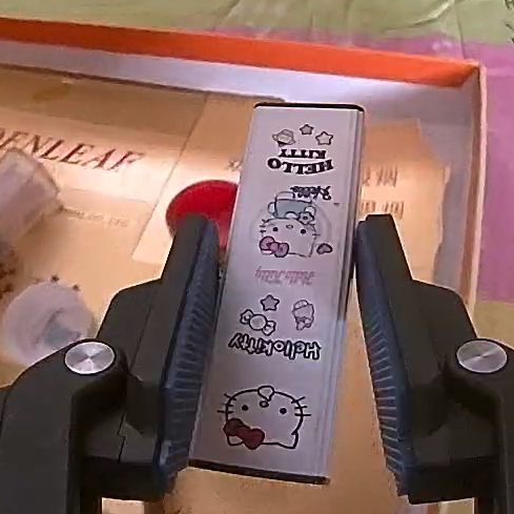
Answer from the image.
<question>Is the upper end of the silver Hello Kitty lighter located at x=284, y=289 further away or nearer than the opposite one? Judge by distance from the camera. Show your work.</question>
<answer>Ends: upper x=306, y=98; lower x=262, y=477
Axis, lower to upper (right, down, forward): x=0.13, y=-0.93, z=0.34
Result: further away</answer>
